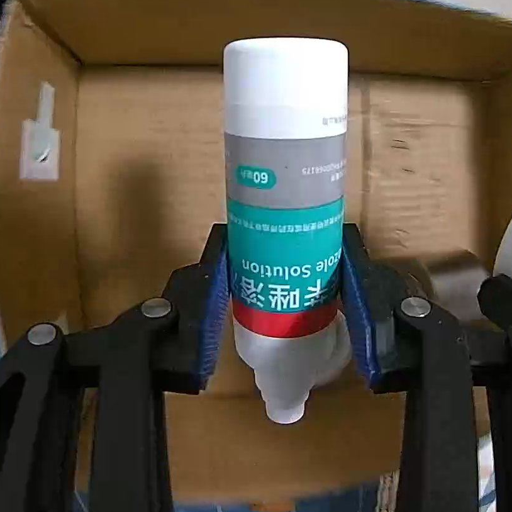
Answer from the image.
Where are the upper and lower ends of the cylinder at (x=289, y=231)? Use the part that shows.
(x=289, y=38) and (x=287, y=422)
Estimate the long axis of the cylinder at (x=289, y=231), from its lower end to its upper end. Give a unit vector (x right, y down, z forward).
(-0.02, -0.88, -0.47)
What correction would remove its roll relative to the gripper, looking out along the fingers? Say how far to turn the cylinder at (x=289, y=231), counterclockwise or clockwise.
turn it 1 deg clockwise
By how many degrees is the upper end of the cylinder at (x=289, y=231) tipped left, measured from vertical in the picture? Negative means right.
0
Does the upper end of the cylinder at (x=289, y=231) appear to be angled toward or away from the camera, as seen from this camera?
toward
